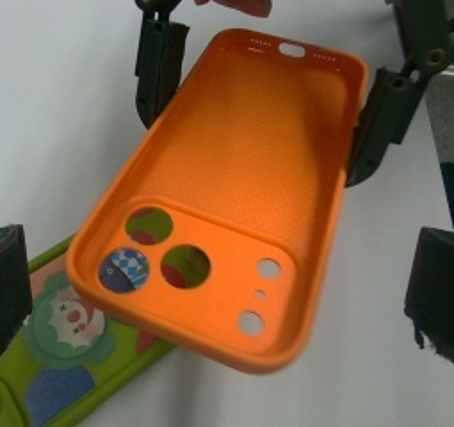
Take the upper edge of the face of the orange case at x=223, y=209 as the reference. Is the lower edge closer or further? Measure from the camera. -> closer
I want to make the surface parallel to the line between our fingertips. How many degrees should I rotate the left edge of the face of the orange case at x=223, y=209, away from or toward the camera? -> turn it away from the camera by 2 degrees
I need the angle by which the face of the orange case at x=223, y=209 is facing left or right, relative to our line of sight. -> right by 8 degrees
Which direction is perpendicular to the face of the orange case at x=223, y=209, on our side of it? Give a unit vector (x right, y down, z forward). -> (0.12, -0.55, -0.83)
